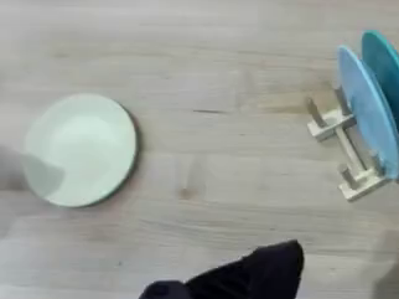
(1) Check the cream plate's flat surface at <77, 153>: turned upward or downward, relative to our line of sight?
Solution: upward
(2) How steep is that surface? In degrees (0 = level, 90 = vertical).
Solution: 1 degree
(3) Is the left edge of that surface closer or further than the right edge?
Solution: further
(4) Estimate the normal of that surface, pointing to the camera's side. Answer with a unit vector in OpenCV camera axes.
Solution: [-0.46, -0.31, -0.83]
